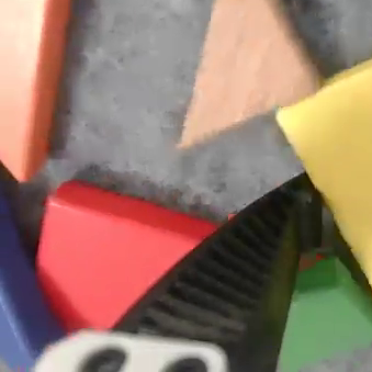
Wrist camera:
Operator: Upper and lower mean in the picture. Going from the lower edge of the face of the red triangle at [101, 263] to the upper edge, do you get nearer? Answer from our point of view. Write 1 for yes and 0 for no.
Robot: 1
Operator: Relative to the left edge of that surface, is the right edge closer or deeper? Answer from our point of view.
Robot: Closer
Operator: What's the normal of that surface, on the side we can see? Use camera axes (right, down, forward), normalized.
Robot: x=-0.27, y=0.55, z=-0.79
